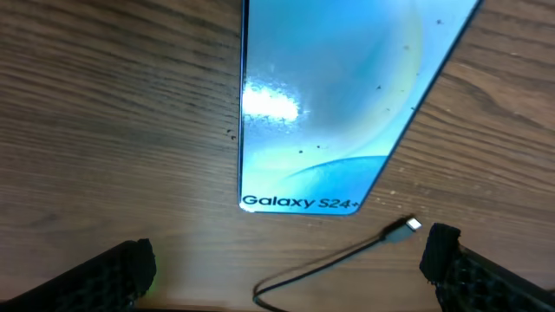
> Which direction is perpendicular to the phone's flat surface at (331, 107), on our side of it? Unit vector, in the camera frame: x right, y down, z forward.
[0.04, 0.72, -0.69]
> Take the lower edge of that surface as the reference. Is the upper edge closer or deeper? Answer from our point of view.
Closer
